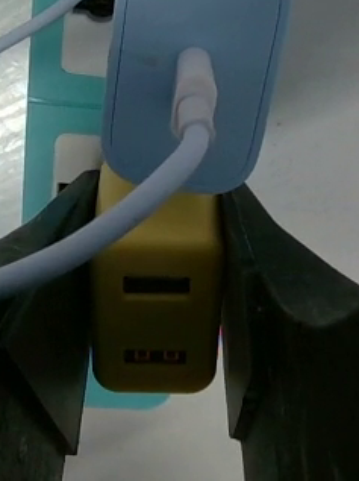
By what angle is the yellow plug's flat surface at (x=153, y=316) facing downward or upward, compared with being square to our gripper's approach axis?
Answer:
Up by 29°.
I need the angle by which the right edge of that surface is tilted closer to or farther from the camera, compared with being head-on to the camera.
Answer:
Farther by 1°.
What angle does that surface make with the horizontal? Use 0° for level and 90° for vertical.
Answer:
4°.
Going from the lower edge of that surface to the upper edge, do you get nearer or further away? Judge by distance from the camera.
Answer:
Nearer.
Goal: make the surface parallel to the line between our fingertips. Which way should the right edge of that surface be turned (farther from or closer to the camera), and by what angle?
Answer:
Turn it closer to the camera by 4°.
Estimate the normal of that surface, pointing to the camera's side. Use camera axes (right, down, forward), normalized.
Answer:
(0.05, 0.55, -0.84)
